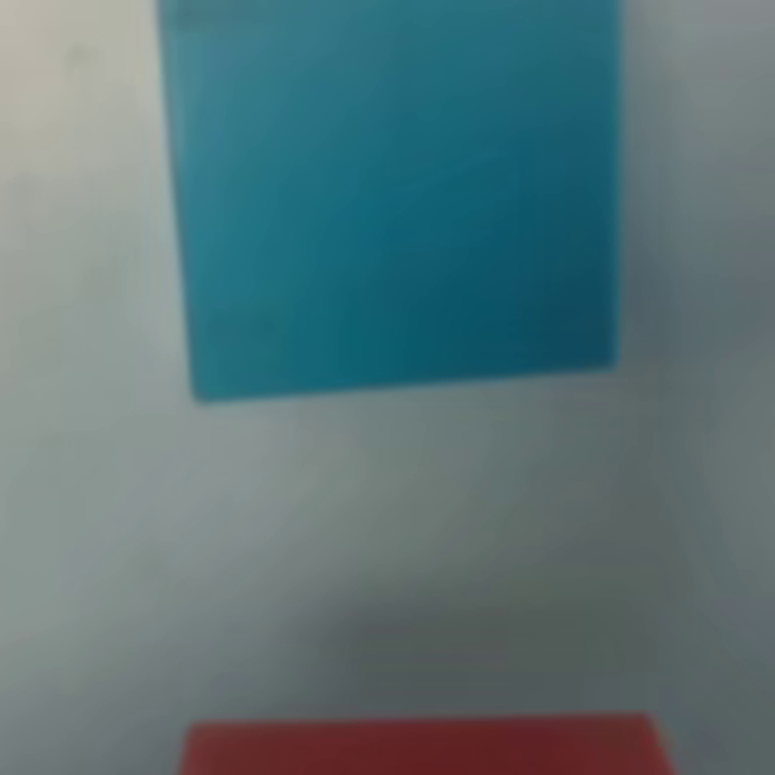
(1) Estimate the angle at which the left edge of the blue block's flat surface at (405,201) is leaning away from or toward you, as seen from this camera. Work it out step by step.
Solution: Normal (right, down, forward): x=0.10, y=0.14, z=-0.99
Result: Toward by 6 deg.
